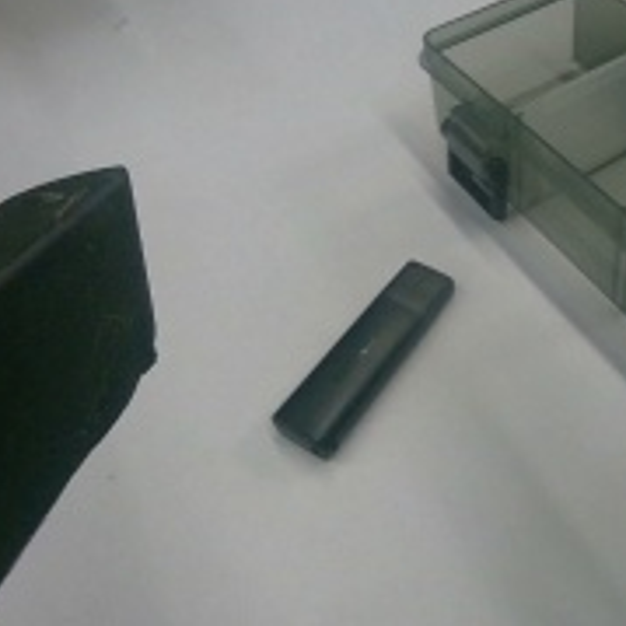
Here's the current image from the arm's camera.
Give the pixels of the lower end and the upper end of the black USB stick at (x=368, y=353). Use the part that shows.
(x=295, y=443) and (x=437, y=268)

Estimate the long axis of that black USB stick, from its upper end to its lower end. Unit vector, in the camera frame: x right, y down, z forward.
[-0.62, 0.69, -0.37]

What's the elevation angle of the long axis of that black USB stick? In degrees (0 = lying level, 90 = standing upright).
1°

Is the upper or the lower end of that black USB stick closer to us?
The lower end

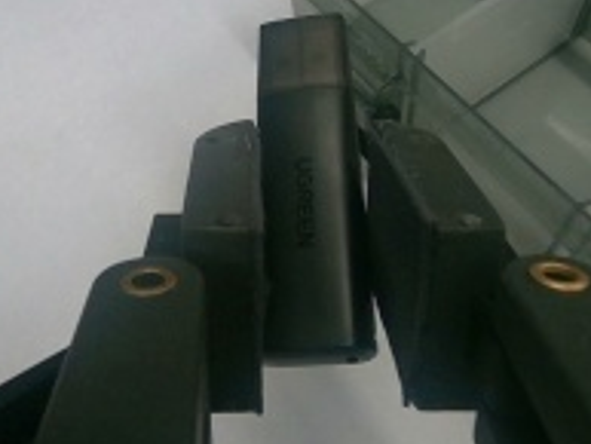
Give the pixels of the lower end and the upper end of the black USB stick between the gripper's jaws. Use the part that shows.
(x=320, y=361) and (x=300, y=17)

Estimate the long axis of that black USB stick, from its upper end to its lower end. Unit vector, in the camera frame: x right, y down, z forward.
[0.04, 0.92, -0.40]

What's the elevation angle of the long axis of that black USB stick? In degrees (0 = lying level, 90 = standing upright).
2°

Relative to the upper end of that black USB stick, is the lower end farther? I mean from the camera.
Nope

